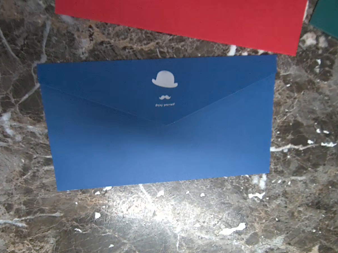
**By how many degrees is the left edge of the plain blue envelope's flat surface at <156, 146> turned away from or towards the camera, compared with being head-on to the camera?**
towards by 4 deg

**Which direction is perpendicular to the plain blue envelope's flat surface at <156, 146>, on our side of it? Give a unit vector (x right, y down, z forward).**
x=0.14, y=0.05, z=-0.99

